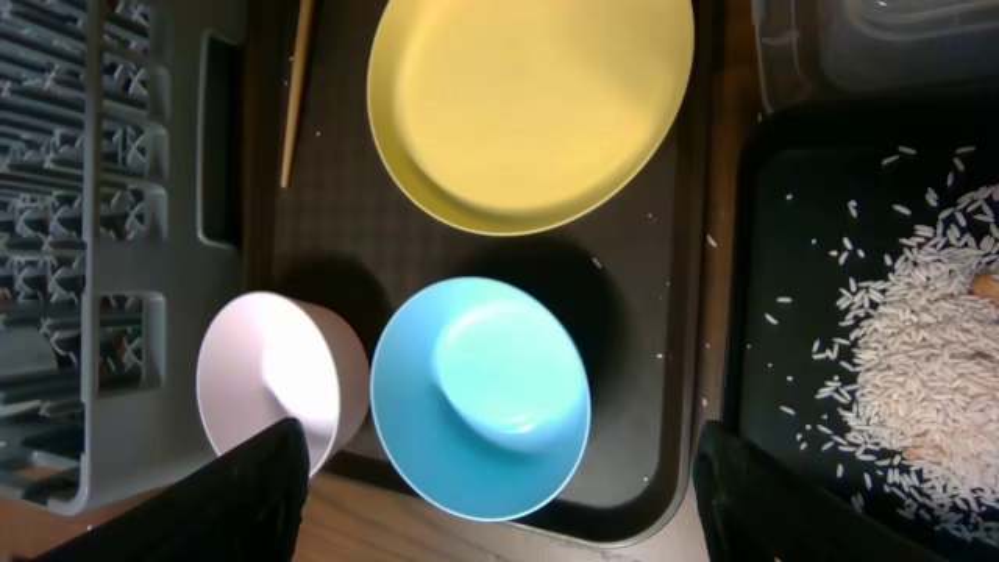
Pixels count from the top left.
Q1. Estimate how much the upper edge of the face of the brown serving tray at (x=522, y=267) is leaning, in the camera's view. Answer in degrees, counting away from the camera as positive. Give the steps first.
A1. Normal (right, down, forward): [-0.38, 0.01, -0.93]
Result: 1

